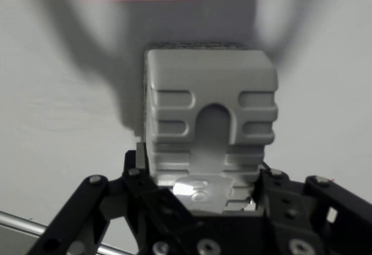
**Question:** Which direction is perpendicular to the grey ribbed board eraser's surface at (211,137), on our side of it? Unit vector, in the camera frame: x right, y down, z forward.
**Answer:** [0.17, 0.39, -0.90]

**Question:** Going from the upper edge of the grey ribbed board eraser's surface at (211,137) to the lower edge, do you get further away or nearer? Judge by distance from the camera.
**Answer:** Further away

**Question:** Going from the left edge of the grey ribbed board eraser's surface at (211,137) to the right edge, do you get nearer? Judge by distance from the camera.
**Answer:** No

